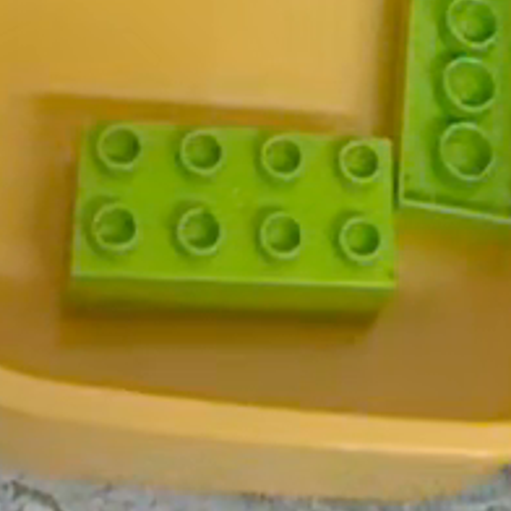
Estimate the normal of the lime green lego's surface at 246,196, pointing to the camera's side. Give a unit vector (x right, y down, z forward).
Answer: (0.17, -0.40, -0.90)
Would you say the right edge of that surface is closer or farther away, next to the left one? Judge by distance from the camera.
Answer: Farther away
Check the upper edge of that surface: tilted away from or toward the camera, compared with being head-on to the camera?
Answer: Away
